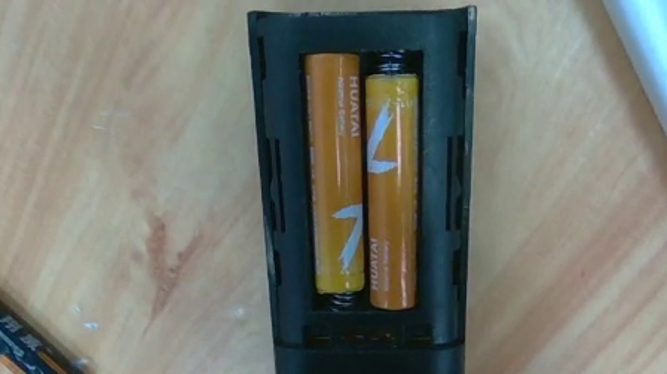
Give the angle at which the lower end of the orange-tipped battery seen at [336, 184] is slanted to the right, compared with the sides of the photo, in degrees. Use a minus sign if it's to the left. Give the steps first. Ends: lower [343, 303]; upper [330, 54]
Result: 3
